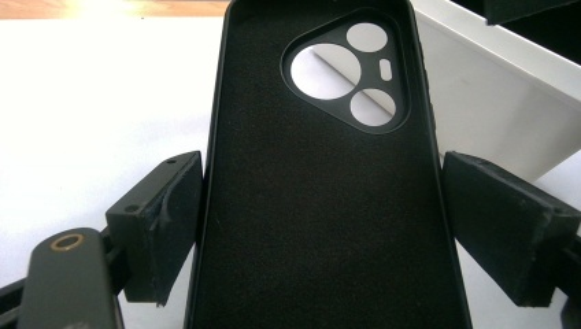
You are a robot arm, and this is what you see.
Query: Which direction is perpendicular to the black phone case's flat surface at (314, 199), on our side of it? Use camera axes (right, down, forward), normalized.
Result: [-0.01, -0.40, -0.92]
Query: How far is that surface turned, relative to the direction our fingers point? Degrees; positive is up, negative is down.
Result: 41
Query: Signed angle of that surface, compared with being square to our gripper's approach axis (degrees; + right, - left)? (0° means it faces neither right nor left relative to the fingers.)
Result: -1
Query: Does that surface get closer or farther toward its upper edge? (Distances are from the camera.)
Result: farther
